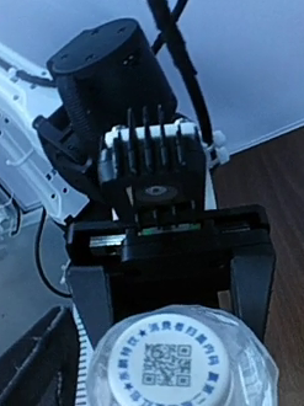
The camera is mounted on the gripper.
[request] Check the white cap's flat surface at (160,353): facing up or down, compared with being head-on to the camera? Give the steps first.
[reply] Normal (right, down, forward): [-0.18, -0.57, -0.80]
Result: Up
